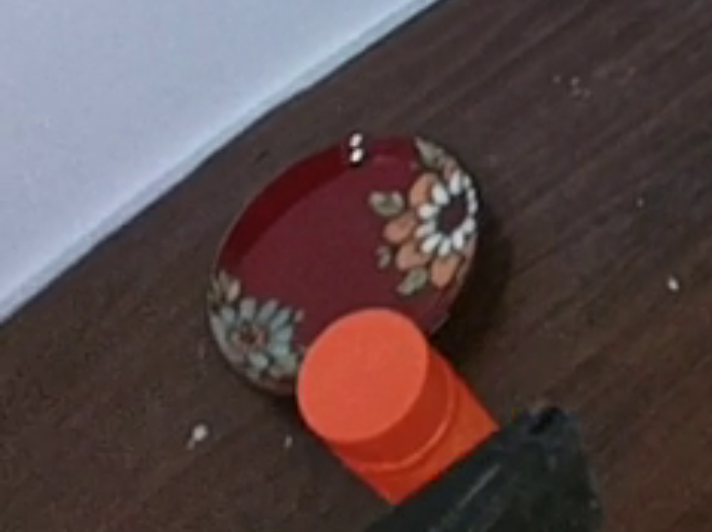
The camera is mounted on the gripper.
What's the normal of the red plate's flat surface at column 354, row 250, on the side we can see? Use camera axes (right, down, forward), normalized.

x=-0.43, y=-0.56, z=-0.71

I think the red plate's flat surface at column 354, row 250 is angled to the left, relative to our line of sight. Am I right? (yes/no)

Yes.

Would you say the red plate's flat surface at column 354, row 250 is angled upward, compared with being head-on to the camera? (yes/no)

Yes.

